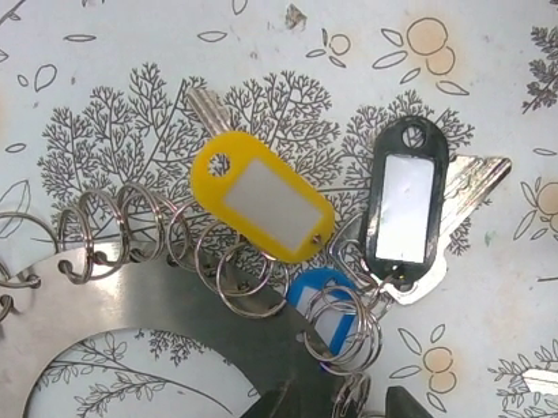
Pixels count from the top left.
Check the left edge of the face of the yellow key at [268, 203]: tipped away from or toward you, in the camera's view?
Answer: Toward me.
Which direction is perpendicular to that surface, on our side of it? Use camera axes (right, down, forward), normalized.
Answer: [0.45, 0.40, -0.80]
